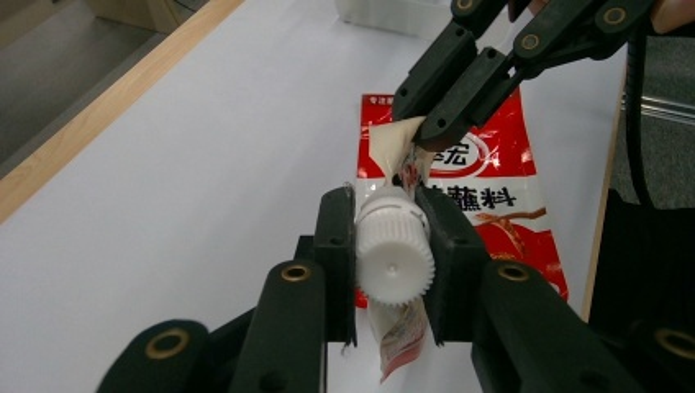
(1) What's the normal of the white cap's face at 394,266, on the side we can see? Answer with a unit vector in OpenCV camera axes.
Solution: [-0.08, 0.25, -0.96]
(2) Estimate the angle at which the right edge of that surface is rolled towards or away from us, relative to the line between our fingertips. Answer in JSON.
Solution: {"direction": "towards", "degrees": 4}
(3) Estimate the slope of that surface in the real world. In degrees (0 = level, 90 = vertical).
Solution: 47°.
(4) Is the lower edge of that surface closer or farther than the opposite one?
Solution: Farther.
